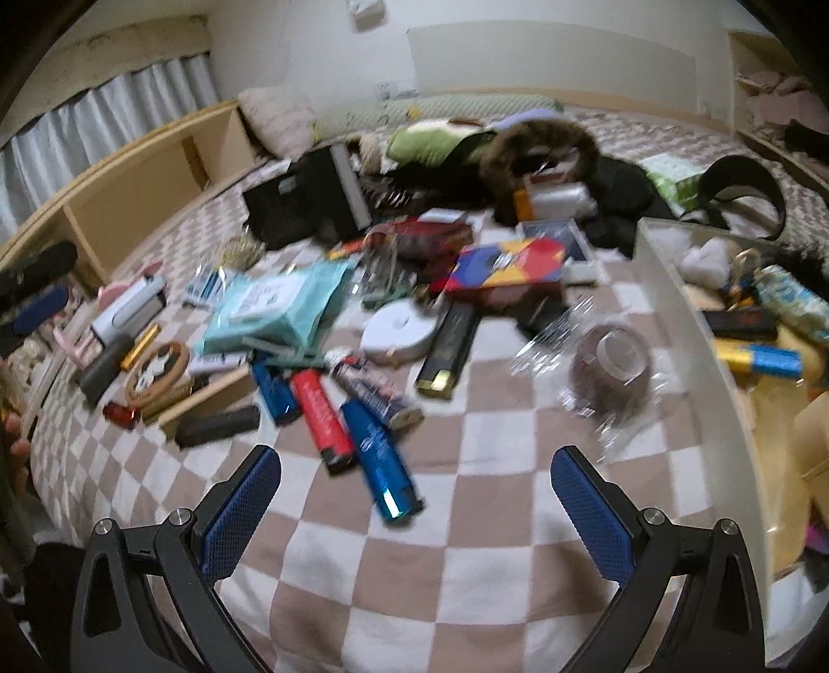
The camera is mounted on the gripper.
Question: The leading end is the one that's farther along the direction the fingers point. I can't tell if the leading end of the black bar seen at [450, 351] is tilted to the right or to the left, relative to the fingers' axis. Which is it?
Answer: to the right

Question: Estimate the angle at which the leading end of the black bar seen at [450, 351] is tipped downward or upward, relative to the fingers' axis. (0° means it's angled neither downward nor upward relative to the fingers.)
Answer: 38 deg upward

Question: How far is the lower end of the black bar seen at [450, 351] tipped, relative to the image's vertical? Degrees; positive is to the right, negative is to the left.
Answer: -21

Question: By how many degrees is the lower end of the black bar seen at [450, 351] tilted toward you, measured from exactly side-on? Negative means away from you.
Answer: 39

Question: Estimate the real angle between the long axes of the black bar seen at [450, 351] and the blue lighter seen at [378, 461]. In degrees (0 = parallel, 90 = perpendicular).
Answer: 45 deg

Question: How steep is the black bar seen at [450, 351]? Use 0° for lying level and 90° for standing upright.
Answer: 2 deg

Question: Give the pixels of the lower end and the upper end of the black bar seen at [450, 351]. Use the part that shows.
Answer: [431, 400] and [469, 302]

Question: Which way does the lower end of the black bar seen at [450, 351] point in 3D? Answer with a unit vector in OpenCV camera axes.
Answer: [-0.35, 0.71, -0.61]

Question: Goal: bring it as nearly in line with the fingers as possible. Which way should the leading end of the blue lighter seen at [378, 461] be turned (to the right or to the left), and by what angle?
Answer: turn it 26 deg to the right

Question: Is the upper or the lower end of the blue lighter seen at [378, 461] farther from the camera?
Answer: the upper end

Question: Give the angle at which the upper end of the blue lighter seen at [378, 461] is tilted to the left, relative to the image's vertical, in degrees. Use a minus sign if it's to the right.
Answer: 23

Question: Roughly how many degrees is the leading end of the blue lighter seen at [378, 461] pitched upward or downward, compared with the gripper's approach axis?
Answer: 26 deg upward

